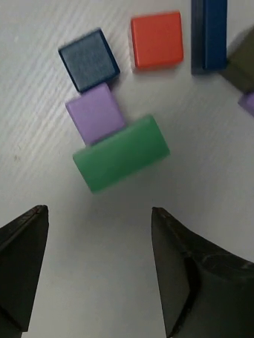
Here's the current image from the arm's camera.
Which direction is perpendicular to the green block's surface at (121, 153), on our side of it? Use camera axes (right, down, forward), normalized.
x=0.06, y=0.19, z=-0.98
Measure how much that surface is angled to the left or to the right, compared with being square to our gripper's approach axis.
To the right by 1 degree
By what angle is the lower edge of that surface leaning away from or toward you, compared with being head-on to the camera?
Away from me by 8 degrees
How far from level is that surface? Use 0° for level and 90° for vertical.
0 degrees
